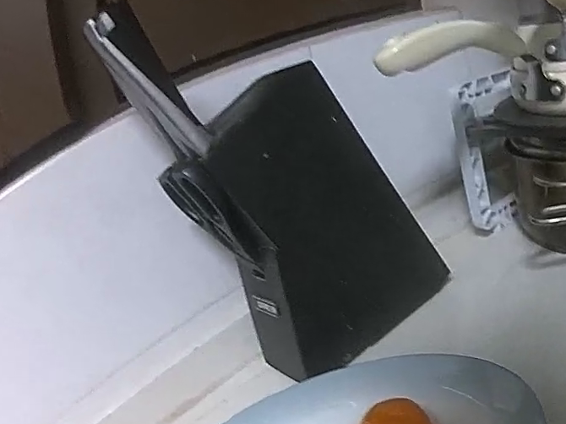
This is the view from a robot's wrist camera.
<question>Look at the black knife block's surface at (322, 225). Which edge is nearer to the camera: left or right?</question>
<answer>left</answer>
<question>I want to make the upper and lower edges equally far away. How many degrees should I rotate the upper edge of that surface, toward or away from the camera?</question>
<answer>turn it away from the camera by 8 degrees</answer>
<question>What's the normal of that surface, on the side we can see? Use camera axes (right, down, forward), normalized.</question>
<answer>x=0.46, y=0.09, z=-0.88</answer>
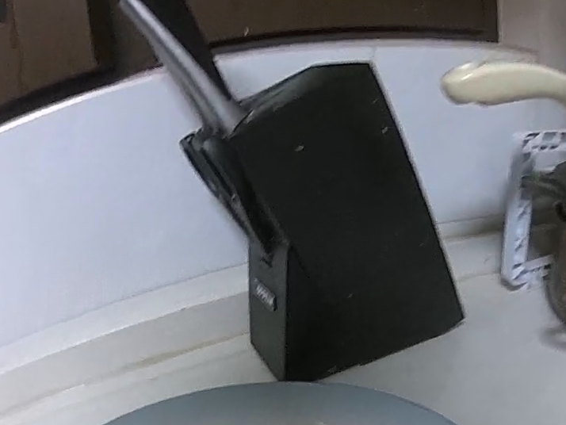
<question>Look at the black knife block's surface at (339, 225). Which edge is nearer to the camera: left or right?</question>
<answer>left</answer>
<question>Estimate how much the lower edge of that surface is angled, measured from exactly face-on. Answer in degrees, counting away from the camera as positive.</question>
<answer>19</answer>
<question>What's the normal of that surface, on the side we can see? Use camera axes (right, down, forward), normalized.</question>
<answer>x=0.35, y=0.25, z=-0.90</answer>
